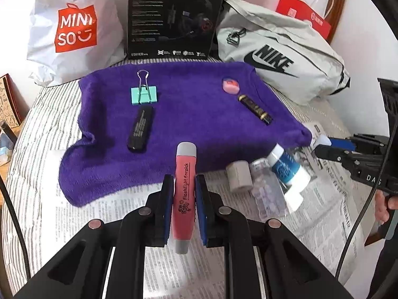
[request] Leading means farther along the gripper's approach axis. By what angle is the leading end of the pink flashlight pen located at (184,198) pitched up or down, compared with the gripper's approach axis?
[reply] up by 45°
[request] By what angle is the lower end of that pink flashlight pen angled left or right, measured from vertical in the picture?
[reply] left by 3°
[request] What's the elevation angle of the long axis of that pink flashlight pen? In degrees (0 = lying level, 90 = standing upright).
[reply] 8°
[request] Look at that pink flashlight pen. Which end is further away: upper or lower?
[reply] upper
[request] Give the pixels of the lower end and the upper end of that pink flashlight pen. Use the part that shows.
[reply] (181,254) and (187,142)
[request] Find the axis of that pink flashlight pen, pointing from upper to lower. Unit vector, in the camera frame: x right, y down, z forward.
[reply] [0.00, 0.90, -0.43]
